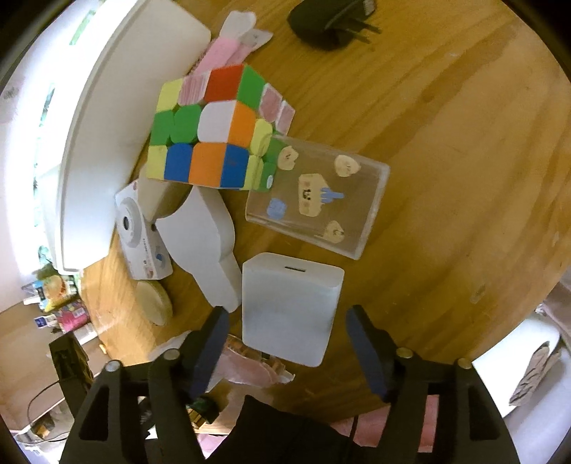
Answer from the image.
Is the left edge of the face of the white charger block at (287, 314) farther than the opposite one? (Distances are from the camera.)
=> yes
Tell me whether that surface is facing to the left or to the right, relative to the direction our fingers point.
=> to the left
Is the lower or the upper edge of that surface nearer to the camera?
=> the upper edge
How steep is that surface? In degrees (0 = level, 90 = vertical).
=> 2 degrees
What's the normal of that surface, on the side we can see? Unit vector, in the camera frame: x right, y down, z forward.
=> x=-0.31, y=0.15, z=-0.94
